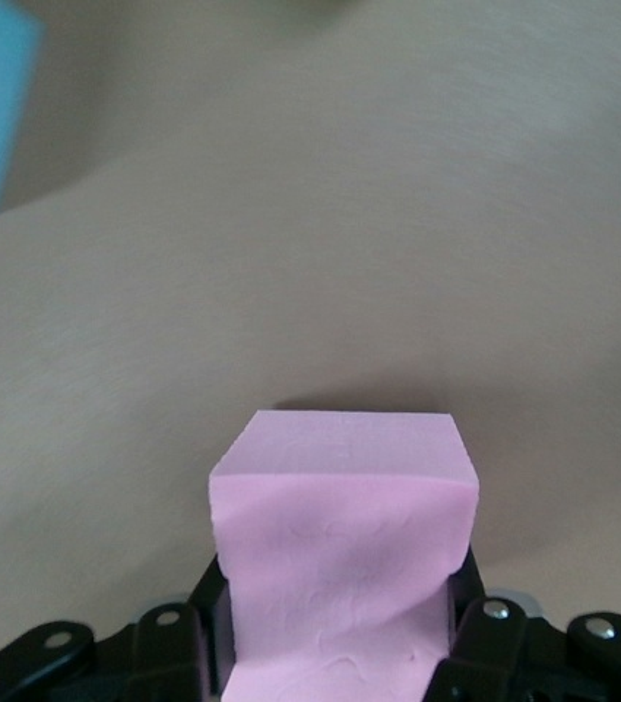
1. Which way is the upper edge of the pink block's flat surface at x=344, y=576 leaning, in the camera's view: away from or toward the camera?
toward
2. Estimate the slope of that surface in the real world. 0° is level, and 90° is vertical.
3 degrees
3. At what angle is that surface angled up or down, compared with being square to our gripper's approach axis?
4 degrees down
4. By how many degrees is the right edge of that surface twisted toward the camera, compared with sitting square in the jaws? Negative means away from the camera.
-1
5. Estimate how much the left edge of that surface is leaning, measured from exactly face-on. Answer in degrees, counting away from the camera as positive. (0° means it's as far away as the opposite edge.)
3
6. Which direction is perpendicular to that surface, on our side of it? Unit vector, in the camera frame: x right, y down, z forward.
(-0.11, 0.17, -0.98)
